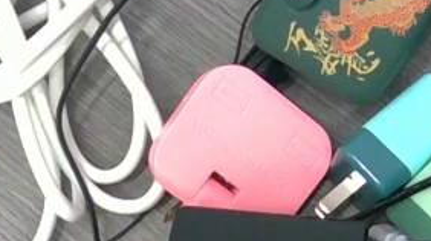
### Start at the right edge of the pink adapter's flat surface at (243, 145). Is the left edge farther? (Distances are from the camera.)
no

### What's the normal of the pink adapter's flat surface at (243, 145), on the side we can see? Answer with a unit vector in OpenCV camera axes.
x=0.21, y=-0.01, z=-0.98

